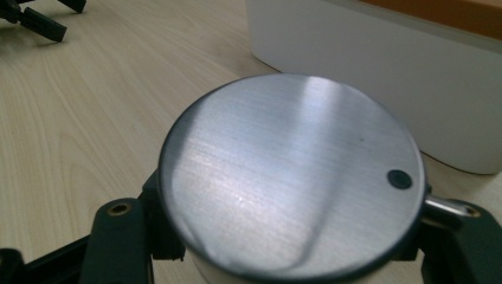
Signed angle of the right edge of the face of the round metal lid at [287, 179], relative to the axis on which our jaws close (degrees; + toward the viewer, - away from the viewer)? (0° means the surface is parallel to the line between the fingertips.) 0
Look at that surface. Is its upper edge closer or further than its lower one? further
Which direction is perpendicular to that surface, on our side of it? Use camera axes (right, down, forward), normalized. x=0.01, y=-0.58, z=-0.81
